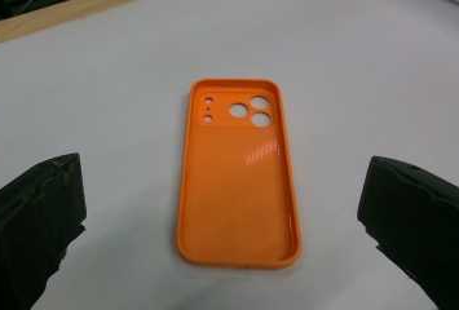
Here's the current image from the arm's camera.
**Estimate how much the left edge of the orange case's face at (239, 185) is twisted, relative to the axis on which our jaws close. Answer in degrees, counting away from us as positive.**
2

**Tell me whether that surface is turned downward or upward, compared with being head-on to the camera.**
Up

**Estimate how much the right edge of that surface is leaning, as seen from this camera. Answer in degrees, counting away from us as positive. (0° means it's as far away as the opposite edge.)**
7

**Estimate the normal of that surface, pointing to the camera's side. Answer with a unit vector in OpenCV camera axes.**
(0.07, -0.56, -0.83)

